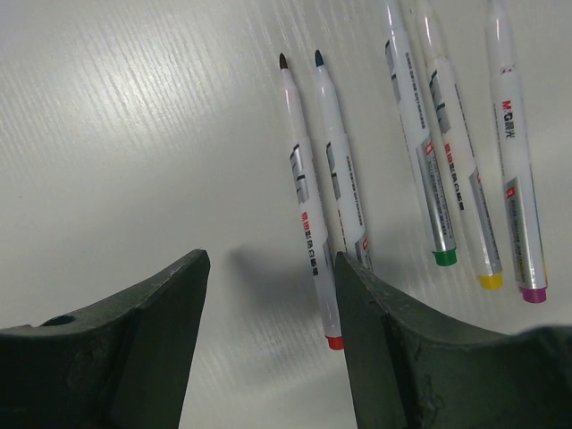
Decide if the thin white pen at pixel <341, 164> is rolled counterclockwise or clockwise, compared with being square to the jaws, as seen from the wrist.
Counterclockwise.

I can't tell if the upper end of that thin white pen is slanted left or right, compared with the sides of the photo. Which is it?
Left.

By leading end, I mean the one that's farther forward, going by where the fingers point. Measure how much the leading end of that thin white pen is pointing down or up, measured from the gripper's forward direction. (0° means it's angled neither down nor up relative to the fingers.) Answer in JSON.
{"direction": "up", "degrees": 47}

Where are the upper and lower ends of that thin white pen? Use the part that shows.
<319, 49> and <360, 272>

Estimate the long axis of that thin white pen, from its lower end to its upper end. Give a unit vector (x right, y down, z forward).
[-0.20, -0.97, -0.10]

